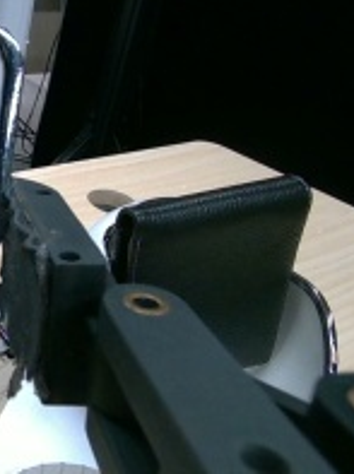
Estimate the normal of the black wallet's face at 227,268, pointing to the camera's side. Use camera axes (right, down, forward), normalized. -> (0.59, 0.42, -0.69)
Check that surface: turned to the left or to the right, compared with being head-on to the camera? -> To the right
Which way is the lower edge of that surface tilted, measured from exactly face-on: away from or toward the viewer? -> Away from the viewer
